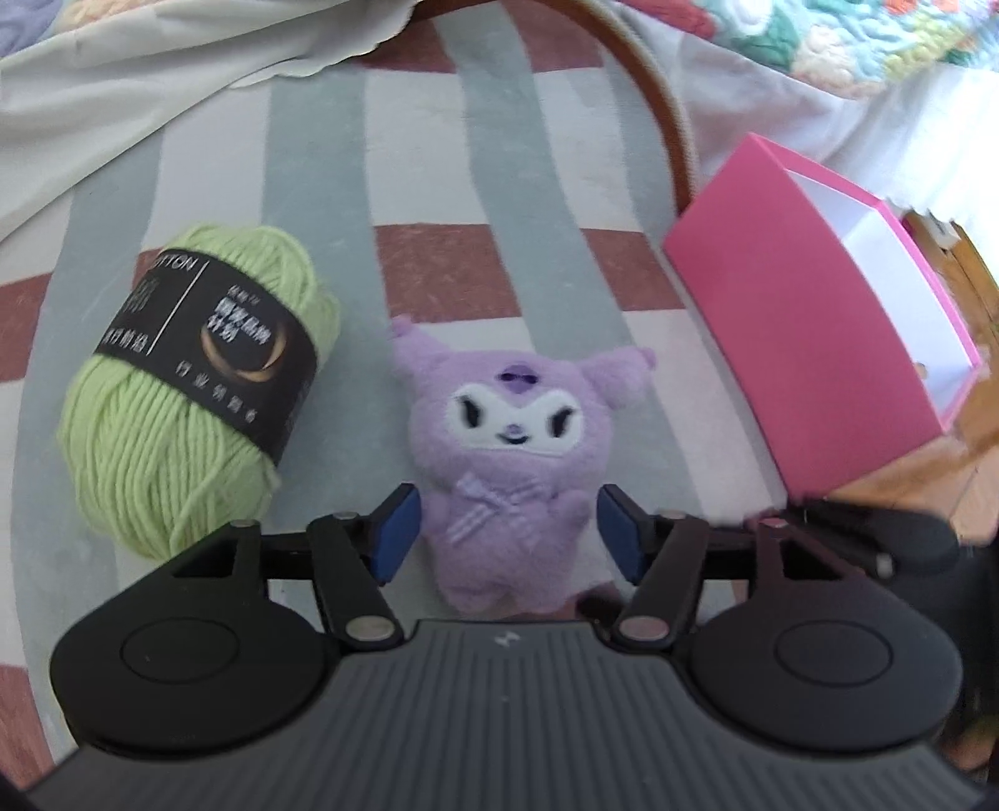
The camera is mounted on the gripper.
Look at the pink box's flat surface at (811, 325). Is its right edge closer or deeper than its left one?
closer
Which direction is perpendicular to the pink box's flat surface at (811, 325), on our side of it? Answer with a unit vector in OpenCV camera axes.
(-0.91, 0.18, -0.38)
